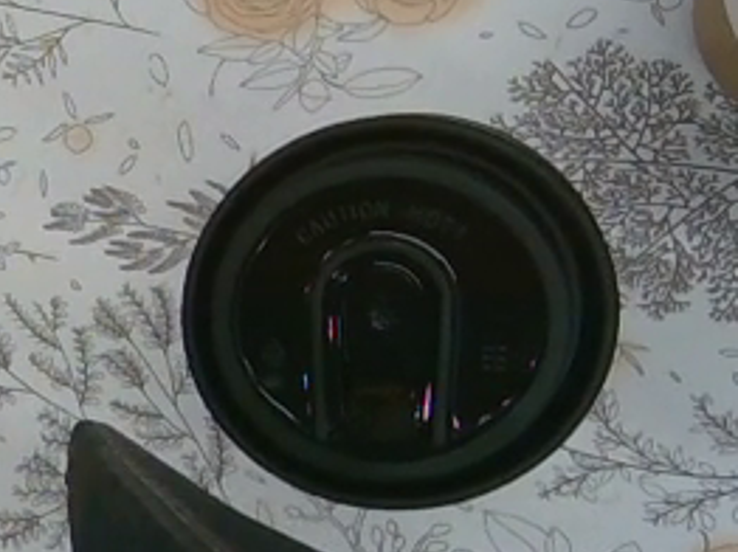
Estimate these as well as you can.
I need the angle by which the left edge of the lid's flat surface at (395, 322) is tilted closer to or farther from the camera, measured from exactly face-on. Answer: Farther from the camera by 1 deg.
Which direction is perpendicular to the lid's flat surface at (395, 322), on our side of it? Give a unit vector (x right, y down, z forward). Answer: (-0.03, -0.01, -1.00)
